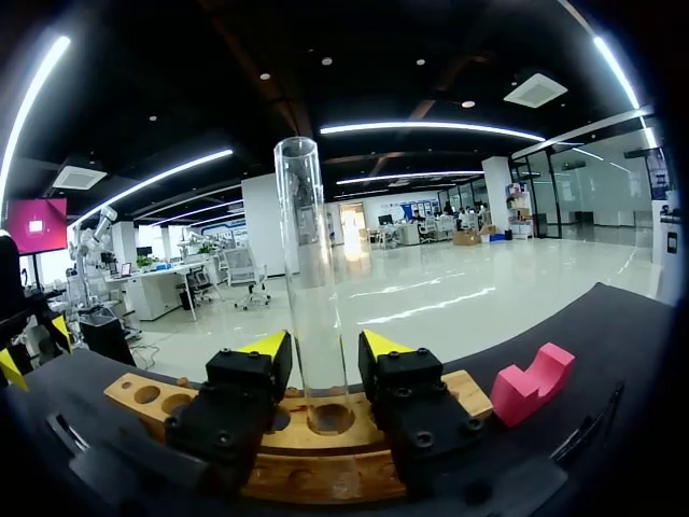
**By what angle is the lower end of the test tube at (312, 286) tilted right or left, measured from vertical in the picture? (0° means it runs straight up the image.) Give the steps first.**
Ends: lower (333, 434); upper (298, 136)
Result: right by 7°

